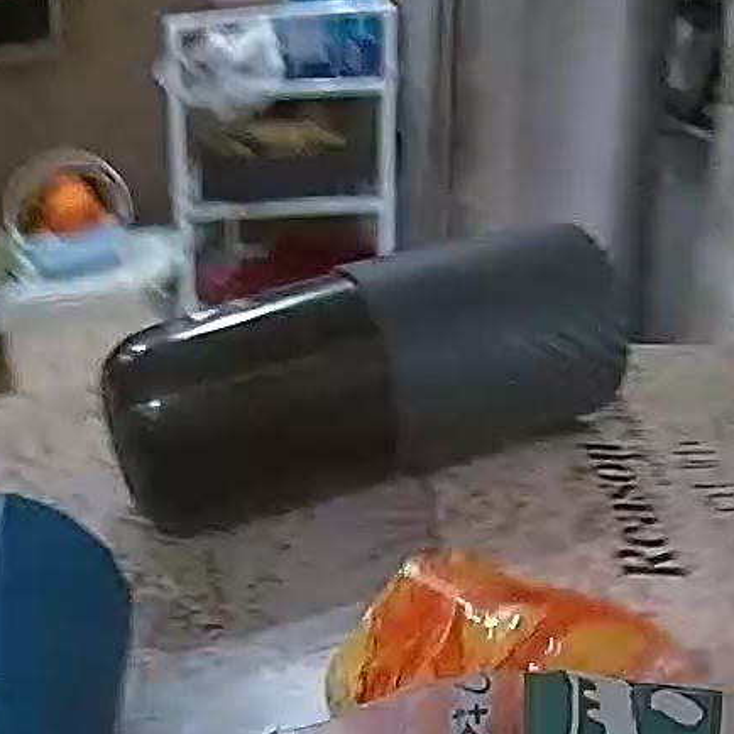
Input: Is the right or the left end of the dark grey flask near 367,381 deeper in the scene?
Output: Right
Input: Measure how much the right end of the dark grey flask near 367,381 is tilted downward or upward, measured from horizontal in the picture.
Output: 17° up
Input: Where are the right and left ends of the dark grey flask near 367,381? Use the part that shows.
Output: 624,310 and 116,467
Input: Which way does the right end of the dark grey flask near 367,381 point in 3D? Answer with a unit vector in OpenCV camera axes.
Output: [0.92, -0.27, 0.29]
